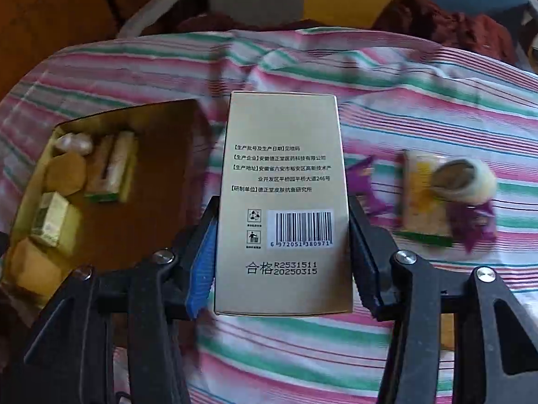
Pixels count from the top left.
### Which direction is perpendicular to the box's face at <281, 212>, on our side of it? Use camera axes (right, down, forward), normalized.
(-0.03, -0.26, -0.97)

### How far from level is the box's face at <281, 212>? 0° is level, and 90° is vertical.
13 degrees

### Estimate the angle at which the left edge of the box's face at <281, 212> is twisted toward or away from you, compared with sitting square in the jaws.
1 degree toward me

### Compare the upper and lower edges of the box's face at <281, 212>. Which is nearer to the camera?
the lower edge

